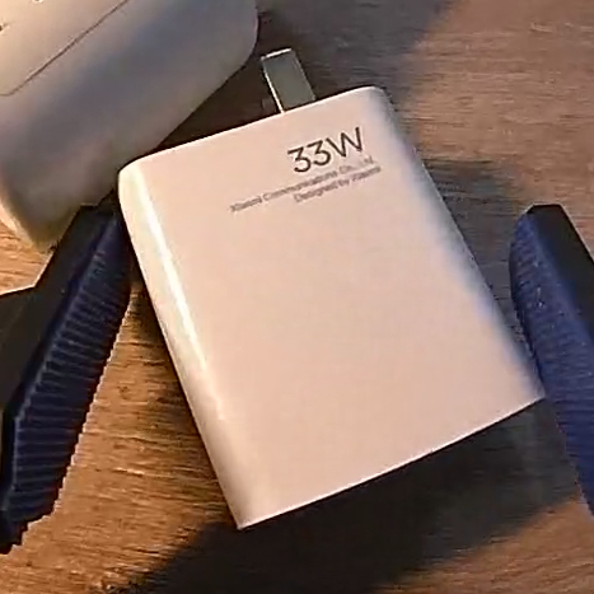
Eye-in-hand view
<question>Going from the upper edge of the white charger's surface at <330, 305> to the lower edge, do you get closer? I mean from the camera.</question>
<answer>yes</answer>
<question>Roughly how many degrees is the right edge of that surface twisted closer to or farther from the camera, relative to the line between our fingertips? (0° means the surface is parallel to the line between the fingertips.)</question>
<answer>1° farther</answer>
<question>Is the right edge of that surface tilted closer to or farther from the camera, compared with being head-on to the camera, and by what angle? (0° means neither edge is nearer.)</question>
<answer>2° farther</answer>
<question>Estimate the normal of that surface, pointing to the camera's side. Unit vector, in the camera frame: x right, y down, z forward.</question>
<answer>[0.00, -0.29, -0.96]</answer>
